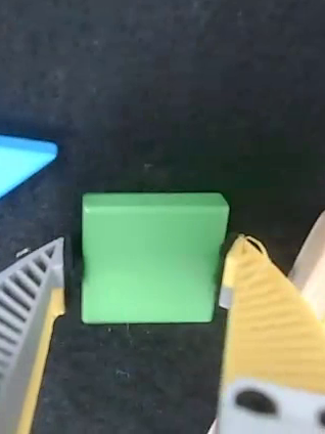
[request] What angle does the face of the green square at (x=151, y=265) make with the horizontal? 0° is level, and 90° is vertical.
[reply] 1 degree
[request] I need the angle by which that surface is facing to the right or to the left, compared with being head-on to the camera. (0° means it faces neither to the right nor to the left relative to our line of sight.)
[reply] to the right by 10 degrees
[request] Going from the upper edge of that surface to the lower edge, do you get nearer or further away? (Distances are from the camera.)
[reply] further away
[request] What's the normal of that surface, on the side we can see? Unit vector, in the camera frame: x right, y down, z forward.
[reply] [0.16, 0.52, -0.84]
